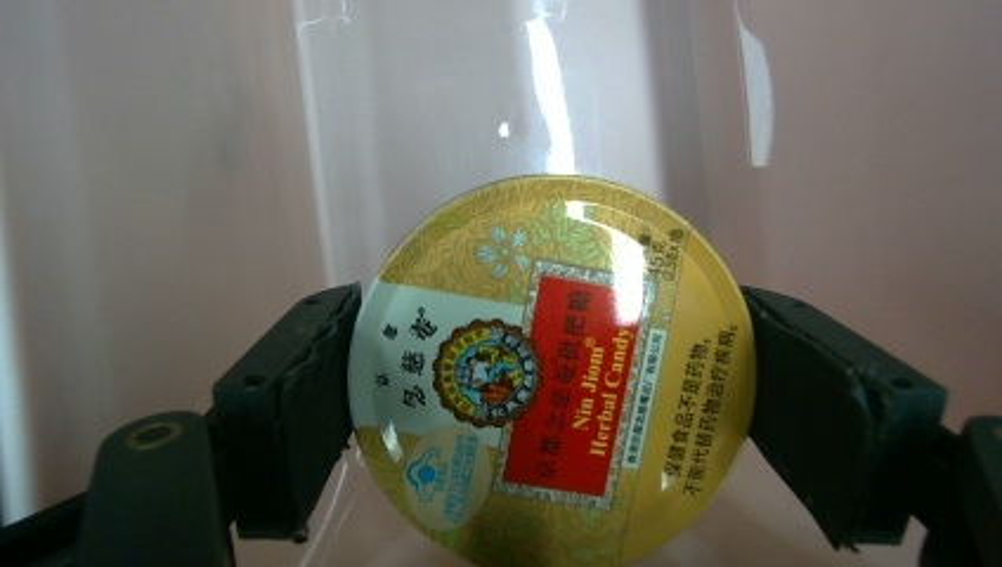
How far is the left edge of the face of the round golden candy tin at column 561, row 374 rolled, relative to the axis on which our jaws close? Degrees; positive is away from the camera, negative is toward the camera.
0
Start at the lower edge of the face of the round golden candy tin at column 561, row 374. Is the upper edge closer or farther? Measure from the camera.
Closer.
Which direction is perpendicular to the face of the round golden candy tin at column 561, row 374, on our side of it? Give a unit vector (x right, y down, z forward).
[0.01, 0.11, -0.99]
